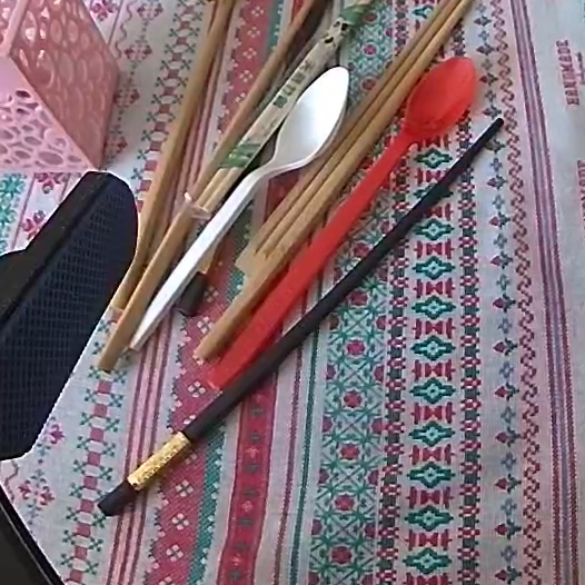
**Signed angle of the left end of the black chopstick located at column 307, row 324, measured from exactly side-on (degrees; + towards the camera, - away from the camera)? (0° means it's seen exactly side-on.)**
5

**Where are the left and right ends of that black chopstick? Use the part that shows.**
column 101, row 511 and column 502, row 118

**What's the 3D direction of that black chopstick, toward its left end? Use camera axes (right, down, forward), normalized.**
[-0.70, 0.70, -0.10]

